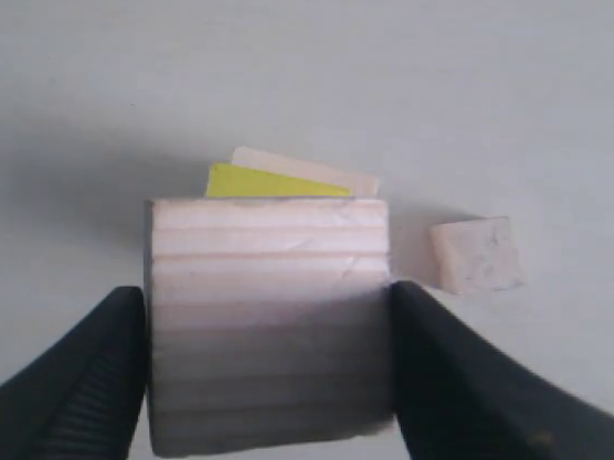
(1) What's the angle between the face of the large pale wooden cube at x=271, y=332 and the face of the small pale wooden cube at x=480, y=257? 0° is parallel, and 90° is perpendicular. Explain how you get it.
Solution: Normal (right, down, forward): (0.27, -0.02, -0.96)
Other normal: (-0.06, -0.03, -1.00)
Result: 19°
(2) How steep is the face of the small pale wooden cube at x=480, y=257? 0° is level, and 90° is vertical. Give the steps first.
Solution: Normal (right, down, forward): (-0.06, -0.03, -1.00)
Up: (-0.07, -0.02, -1.00)
Result: 1°
